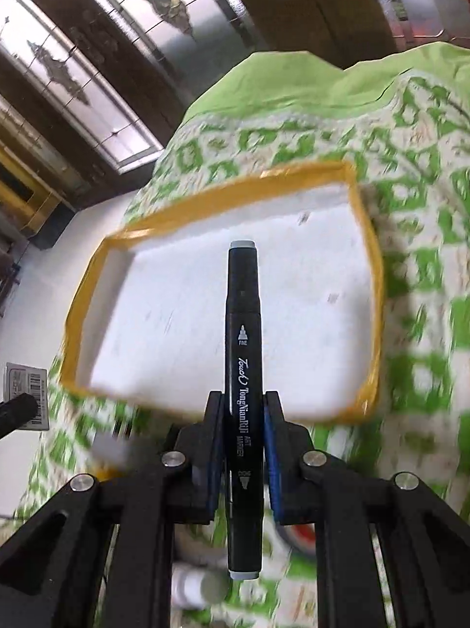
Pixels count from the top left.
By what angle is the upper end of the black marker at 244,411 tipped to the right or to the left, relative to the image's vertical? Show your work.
Ends: upper 244,241; lower 244,579
Result: 0 degrees

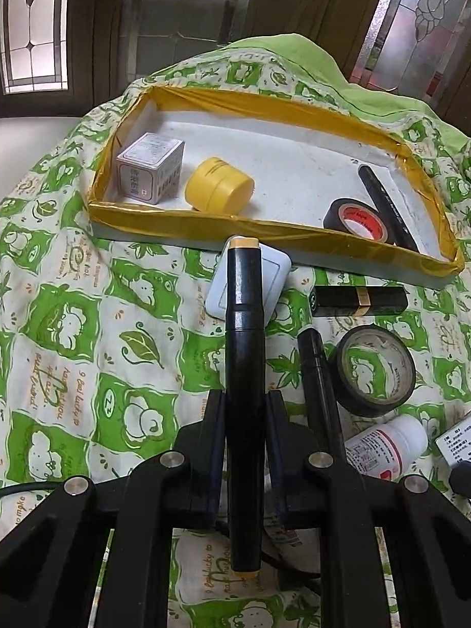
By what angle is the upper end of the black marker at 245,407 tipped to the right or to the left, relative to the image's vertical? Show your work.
Ends: upper 243,236; lower 246,575
Result: To the left by 1 degree

